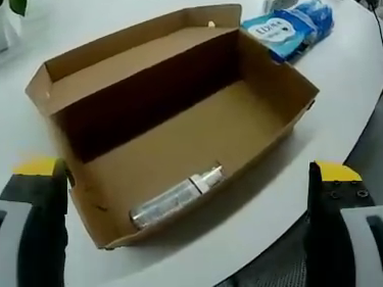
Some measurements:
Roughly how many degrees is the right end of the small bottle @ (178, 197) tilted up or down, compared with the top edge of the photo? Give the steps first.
Ends: right (223, 168); left (131, 221)
Result: up by 30°

